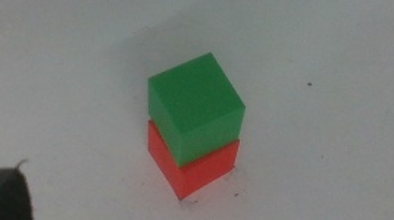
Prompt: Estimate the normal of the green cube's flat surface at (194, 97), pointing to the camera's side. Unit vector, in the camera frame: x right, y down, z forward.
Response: (0.02, -0.44, -0.90)

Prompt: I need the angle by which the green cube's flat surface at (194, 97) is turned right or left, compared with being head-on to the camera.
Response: right by 1°

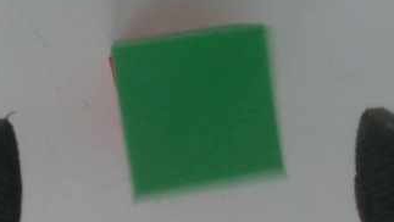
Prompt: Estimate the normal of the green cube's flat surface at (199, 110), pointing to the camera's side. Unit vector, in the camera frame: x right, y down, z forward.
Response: (0.11, 0.25, -0.96)

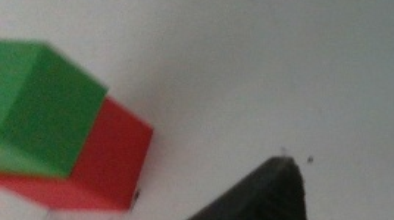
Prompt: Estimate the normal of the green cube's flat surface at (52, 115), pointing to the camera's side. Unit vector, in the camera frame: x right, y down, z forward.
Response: (0.84, 0.08, -0.54)

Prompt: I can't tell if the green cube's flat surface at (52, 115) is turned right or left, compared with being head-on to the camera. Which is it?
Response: right

